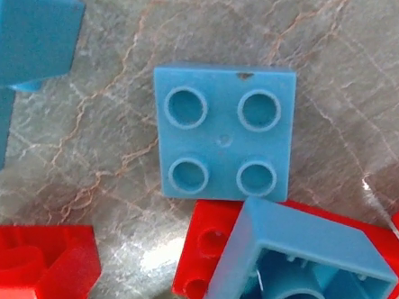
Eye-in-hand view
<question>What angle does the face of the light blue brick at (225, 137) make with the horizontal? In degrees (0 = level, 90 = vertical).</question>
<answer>2 degrees</answer>
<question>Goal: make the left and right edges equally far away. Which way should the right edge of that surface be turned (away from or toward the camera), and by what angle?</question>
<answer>turn it 8 degrees away from the camera</answer>
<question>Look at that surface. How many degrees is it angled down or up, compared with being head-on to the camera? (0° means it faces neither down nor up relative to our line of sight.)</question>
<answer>15 degrees down</answer>
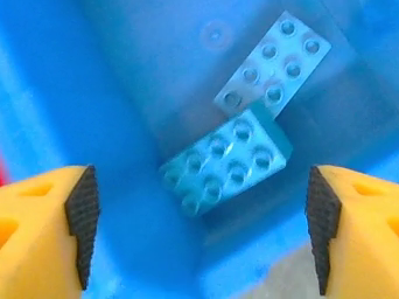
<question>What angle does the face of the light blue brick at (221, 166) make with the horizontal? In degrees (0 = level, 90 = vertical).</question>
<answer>18 degrees</answer>
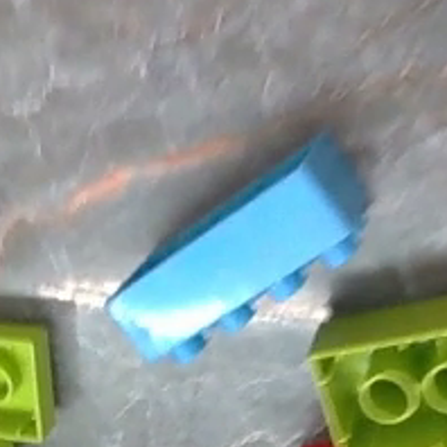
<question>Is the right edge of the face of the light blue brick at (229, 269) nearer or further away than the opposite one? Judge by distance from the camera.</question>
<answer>nearer</answer>
